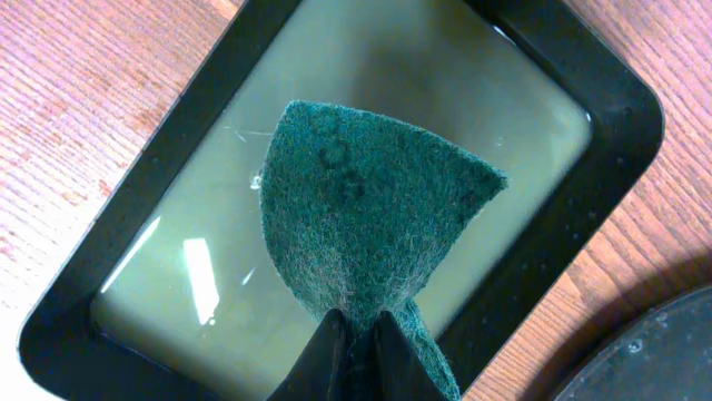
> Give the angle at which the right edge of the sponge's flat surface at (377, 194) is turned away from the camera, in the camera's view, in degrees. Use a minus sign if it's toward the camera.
7
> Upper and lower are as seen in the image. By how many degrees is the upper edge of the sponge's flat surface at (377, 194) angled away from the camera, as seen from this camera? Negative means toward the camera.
7
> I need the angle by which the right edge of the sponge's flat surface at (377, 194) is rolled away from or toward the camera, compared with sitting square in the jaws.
3 degrees away from the camera
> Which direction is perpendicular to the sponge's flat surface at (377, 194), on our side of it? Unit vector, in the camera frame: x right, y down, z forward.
(0.05, -0.11, -0.99)
